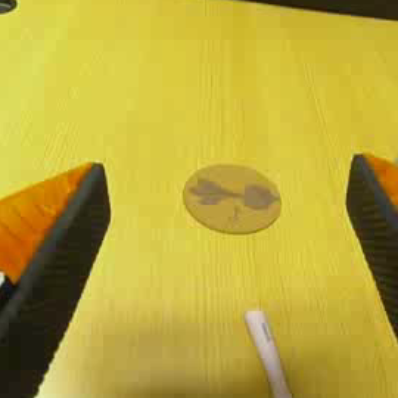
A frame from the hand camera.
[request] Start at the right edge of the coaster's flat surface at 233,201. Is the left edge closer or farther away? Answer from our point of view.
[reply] Closer
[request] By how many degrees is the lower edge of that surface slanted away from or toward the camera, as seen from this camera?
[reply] Toward by 36 degrees
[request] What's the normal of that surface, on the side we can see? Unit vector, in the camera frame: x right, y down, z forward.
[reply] x=0.18, y=-0.57, z=-0.80
